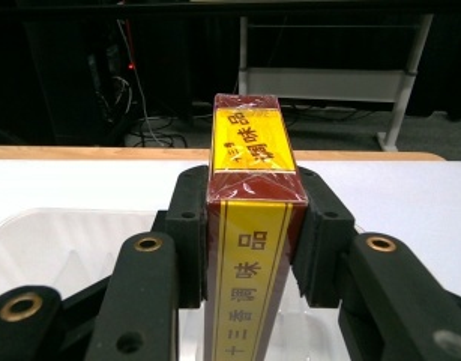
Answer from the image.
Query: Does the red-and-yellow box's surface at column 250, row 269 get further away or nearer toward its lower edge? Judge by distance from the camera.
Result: further away
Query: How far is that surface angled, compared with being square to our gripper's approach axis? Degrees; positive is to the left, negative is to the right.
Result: 0
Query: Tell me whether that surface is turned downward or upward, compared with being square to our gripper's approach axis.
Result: downward
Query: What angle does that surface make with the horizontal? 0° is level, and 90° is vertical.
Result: 87 degrees
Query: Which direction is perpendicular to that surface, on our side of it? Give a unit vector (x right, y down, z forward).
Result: x=0.04, y=0.55, z=-0.83
